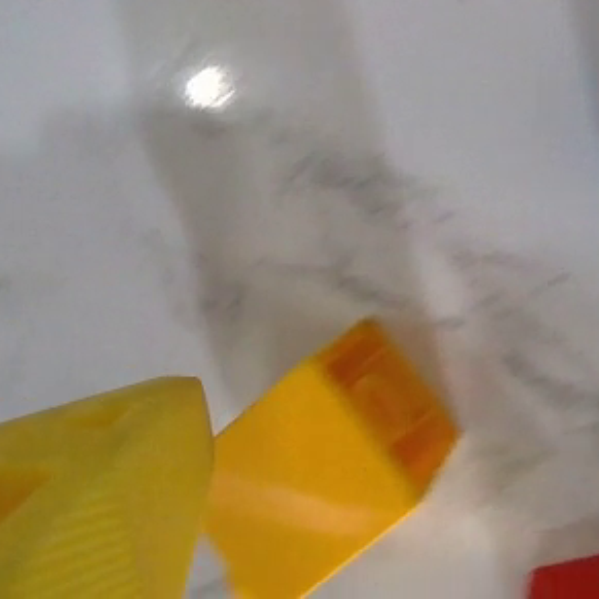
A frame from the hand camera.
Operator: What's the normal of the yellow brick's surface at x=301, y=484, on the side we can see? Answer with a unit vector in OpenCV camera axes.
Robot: [-0.40, 0.20, -0.89]
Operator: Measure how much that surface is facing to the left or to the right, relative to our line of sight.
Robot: 25° to the left.
